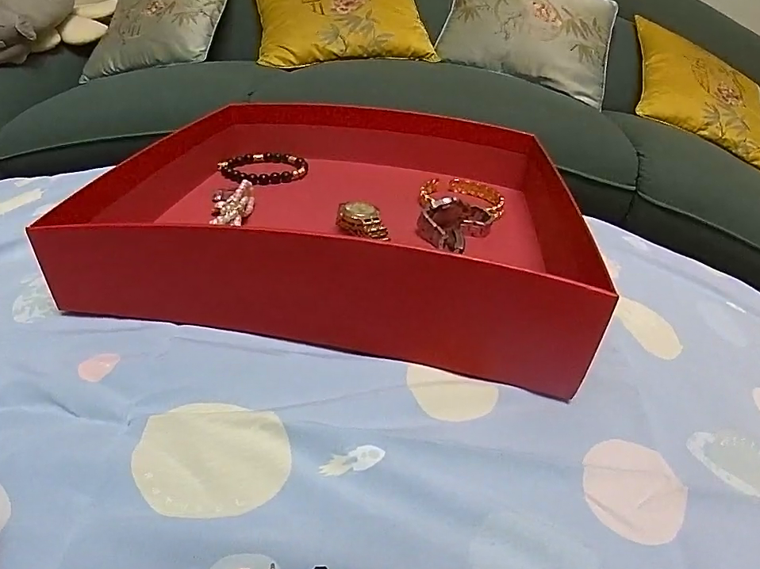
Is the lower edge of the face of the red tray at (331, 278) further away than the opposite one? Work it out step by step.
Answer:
Normal (right, down, forward): [-0.17, 0.53, -0.83]
Result: Yes.
